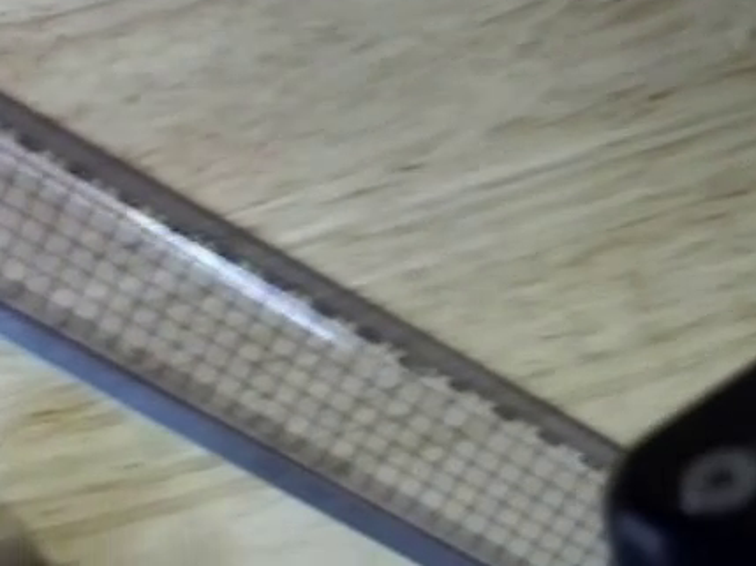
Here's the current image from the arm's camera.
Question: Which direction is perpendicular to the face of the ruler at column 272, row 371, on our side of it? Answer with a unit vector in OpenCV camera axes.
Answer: x=-0.46, y=0.49, z=-0.74

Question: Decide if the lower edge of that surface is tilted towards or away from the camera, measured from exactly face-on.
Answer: Away from the camera

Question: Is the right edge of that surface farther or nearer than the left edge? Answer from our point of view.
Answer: Nearer

